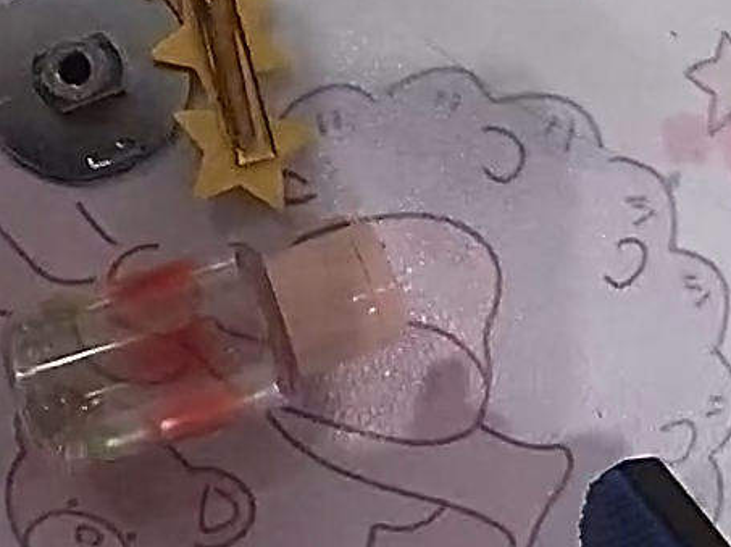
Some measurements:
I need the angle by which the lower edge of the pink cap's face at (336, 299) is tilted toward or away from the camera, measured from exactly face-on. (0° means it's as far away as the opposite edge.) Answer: away from the camera by 3°
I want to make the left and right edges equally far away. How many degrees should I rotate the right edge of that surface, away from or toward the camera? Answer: turn it toward the camera by 7°
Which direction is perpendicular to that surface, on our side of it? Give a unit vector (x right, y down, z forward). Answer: [0.16, 0.03, -0.99]
